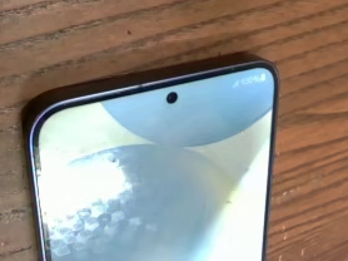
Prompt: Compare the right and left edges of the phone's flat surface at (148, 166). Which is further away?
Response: Right.

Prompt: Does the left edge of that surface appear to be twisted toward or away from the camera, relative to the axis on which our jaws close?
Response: Toward.

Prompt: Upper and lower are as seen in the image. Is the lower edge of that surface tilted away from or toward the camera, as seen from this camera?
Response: Away.

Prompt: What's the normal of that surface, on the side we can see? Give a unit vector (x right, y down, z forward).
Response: [0.45, 0.43, -0.79]

